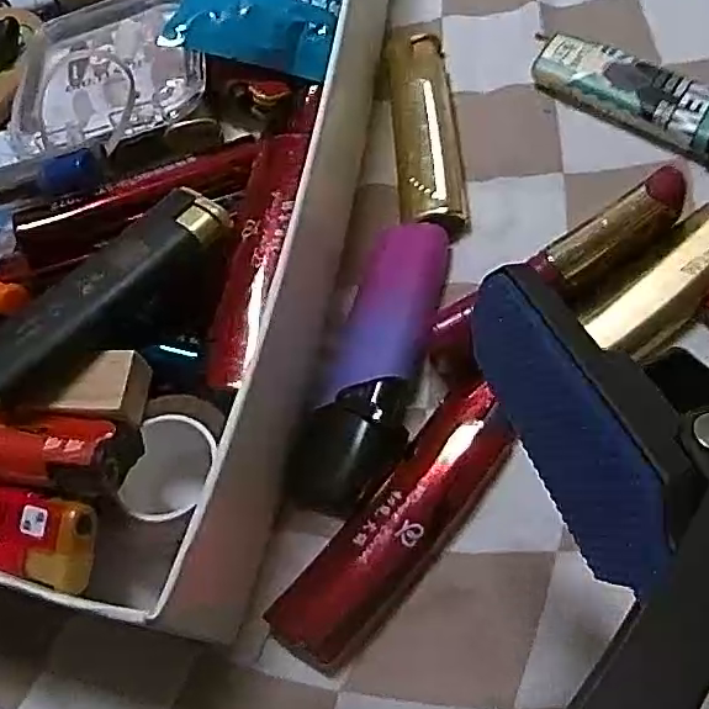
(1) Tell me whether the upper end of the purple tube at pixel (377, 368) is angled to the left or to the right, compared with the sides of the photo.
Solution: Right.
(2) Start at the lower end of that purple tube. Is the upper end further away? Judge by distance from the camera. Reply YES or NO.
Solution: YES
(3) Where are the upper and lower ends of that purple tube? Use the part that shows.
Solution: (420, 220) and (325, 513)
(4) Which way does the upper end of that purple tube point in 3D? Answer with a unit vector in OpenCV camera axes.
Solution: (0.28, -0.87, 0.40)
